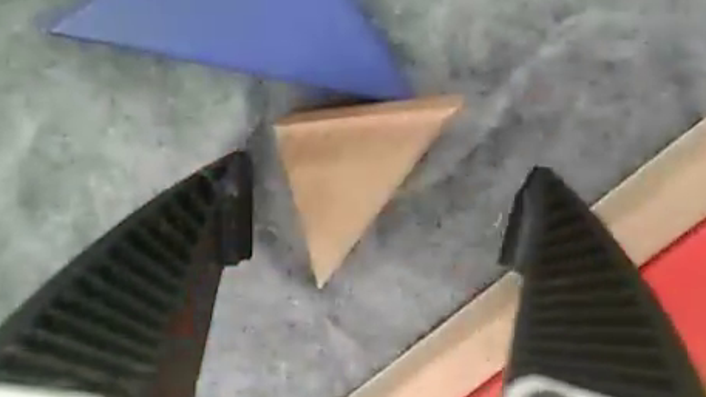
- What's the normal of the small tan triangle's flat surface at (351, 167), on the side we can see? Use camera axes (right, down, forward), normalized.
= x=-0.11, y=0.48, z=-0.87
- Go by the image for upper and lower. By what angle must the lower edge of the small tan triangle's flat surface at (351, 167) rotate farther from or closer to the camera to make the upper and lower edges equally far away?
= turn it 26 deg closer to the camera
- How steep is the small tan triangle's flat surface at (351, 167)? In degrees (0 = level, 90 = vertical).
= 11 deg
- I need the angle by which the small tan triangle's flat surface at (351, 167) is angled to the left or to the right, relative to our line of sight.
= 7 deg left
